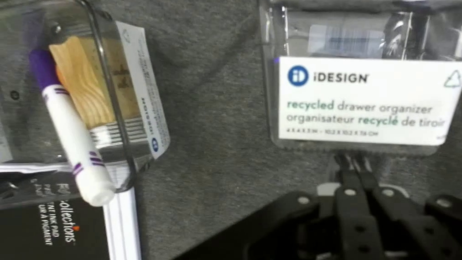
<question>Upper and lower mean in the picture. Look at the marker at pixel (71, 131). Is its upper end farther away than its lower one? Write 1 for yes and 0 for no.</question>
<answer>1</answer>
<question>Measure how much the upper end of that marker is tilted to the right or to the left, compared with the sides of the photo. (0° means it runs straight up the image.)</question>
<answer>left by 24 degrees</answer>
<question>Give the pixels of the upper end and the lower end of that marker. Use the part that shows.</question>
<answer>(35, 49) and (104, 204)</answer>
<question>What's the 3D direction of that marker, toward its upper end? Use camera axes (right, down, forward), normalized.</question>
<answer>(-0.49, -0.67, 0.55)</answer>
